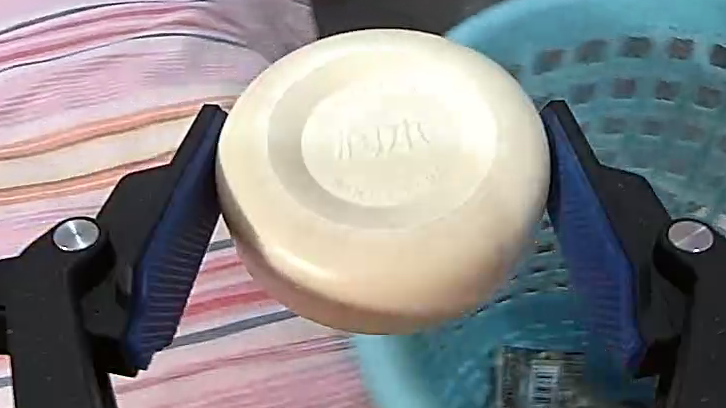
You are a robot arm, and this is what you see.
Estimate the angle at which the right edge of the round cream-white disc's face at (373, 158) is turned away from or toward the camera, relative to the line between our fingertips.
5° toward.
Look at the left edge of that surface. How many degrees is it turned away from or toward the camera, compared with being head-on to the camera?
5° away.
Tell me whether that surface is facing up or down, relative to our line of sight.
Up.
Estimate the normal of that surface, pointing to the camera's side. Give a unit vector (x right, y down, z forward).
[-0.09, -0.39, -0.91]
